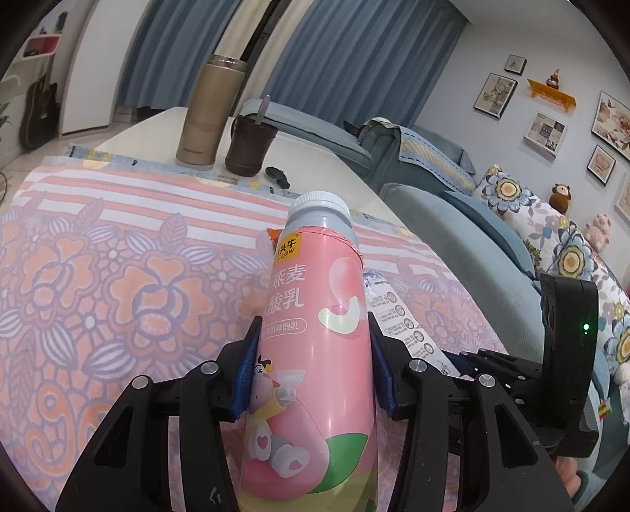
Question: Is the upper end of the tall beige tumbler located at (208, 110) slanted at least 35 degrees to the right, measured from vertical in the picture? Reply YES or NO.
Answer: NO

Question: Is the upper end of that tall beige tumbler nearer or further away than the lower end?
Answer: nearer

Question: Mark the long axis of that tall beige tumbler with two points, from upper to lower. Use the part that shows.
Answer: (230, 57) and (192, 166)

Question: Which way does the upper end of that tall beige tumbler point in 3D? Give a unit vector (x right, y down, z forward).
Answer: x=0.42, y=-0.74, z=-0.52

